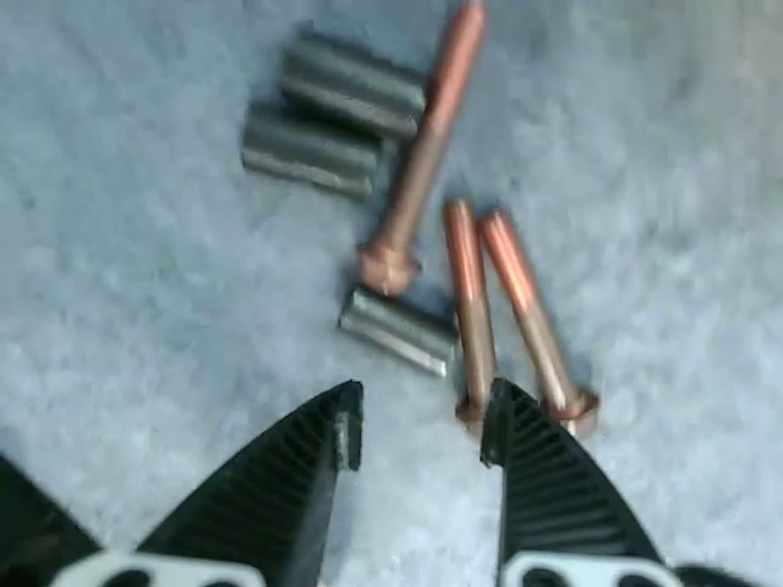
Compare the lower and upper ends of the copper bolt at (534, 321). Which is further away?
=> The lower end.
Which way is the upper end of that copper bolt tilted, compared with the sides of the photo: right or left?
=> Left.
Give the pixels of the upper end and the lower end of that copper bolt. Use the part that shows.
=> (490, 213) and (581, 436)
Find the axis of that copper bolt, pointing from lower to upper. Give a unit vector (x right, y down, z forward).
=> (-0.42, -0.85, -0.31)
